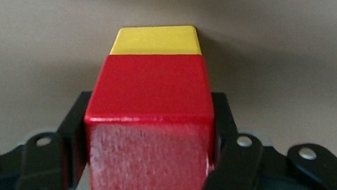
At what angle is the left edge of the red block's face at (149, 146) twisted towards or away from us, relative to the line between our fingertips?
0 degrees

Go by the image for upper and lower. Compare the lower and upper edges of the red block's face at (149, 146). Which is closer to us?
Upper

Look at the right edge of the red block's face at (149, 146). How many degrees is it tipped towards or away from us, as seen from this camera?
4 degrees towards

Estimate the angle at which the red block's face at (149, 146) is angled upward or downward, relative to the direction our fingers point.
6 degrees down

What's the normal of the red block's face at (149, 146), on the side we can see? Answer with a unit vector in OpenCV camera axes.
(-0.01, 0.49, -0.87)

